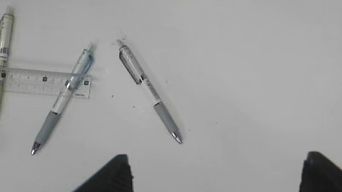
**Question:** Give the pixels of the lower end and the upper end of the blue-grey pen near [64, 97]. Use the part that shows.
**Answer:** [32, 154] and [94, 44]

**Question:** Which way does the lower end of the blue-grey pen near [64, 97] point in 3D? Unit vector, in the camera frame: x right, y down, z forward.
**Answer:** x=-0.45, y=0.89, z=-0.07

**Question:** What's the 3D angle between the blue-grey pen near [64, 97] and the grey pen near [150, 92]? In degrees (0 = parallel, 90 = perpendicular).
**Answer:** 60°

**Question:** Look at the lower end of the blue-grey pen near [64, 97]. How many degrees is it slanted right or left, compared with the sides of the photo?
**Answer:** 29° left

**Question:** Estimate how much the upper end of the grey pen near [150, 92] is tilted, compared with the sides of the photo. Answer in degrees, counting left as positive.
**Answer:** 33

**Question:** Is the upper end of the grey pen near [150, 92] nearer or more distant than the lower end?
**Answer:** more distant

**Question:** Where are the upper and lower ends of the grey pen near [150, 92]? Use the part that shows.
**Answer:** [116, 40] and [182, 142]

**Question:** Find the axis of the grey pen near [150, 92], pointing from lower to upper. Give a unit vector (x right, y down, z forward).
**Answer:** x=-0.53, y=-0.82, z=0.20

